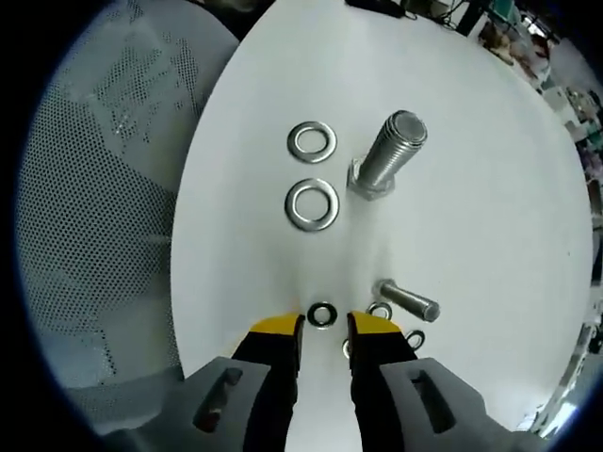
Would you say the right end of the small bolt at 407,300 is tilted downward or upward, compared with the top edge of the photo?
down

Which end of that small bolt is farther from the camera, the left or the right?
left

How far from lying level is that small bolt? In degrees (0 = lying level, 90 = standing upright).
89 degrees

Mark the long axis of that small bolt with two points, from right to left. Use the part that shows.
438,316 and 375,283

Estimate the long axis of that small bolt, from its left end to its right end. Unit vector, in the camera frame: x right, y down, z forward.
(-0.06, -0.11, -0.99)

